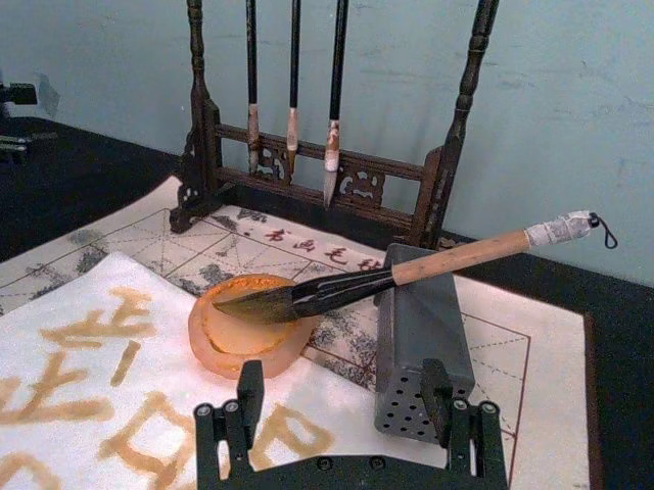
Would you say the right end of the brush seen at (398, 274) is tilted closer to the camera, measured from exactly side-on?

Yes

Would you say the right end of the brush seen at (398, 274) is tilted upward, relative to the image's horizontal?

Yes

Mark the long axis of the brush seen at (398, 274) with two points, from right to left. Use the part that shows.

(604, 218) and (217, 322)

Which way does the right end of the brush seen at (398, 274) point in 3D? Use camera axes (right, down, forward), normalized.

(0.88, -0.28, -0.38)

